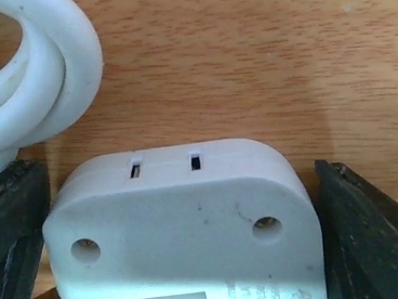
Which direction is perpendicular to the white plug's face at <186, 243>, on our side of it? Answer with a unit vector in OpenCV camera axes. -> (0.04, 0.43, -0.90)
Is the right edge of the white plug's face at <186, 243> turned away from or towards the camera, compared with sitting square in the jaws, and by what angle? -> 0°
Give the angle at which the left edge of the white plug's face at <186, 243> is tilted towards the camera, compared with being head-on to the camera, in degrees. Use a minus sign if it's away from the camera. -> 1
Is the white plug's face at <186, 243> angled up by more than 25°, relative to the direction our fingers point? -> Nope
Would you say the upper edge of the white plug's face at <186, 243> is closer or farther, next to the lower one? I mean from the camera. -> Closer
